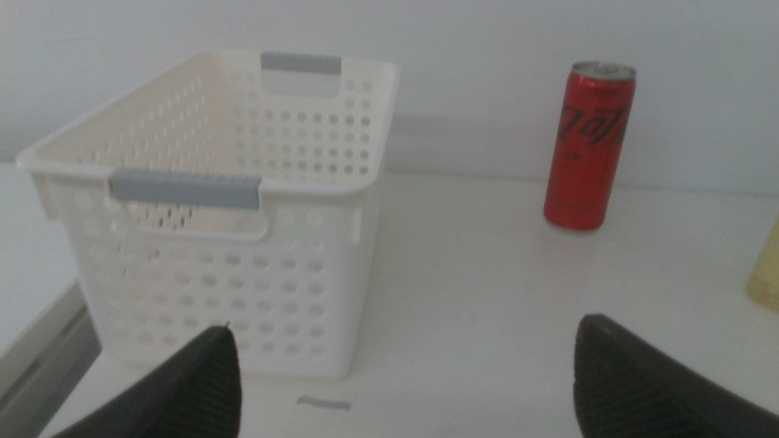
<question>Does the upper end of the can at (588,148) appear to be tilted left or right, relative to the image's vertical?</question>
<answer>right</answer>
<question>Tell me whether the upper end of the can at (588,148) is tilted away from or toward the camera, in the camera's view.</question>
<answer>toward the camera</answer>
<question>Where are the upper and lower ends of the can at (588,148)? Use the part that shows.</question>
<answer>(608,62) and (569,229)</answer>
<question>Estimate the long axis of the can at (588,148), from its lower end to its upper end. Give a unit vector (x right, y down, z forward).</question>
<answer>[-0.01, -0.82, -0.58]</answer>
